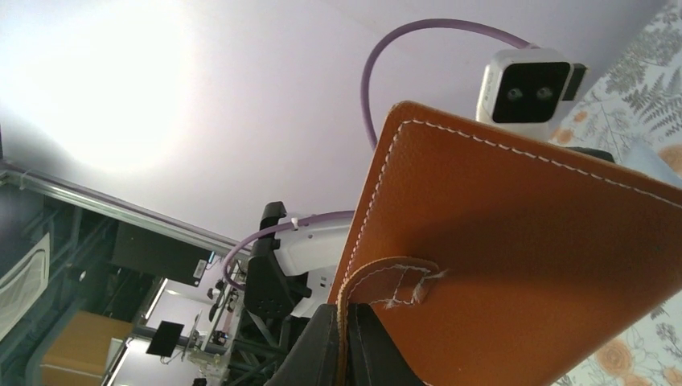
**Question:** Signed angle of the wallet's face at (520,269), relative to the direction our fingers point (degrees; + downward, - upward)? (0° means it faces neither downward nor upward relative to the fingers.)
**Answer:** 3

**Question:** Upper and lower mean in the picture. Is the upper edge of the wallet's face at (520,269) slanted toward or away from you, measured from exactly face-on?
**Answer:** Toward me.

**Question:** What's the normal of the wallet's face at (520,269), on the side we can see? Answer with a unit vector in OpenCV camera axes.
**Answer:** (-0.03, 0.46, -0.89)

